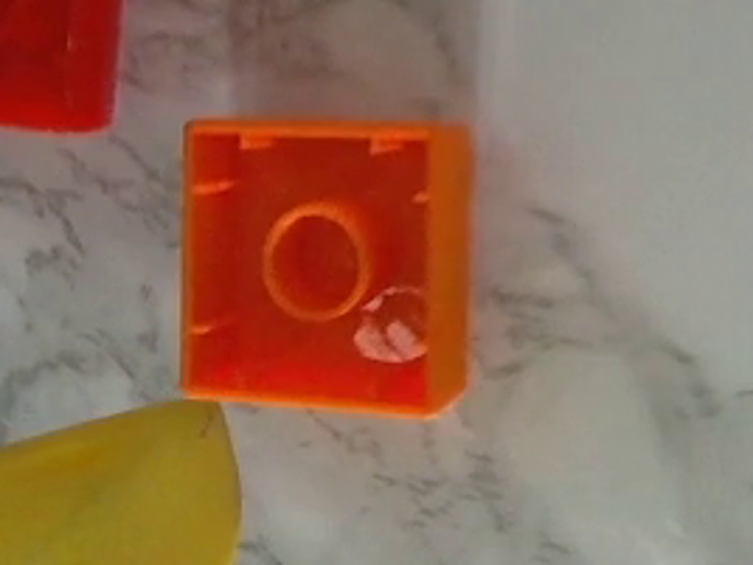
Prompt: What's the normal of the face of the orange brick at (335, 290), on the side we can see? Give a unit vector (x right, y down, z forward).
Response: [-0.45, 0.10, -0.89]

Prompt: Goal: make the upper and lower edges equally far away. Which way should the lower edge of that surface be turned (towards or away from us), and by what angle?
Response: turn it 7 deg towards us

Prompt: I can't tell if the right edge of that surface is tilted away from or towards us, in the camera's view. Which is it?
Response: towards us

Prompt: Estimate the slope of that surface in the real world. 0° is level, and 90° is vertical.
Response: 4 deg

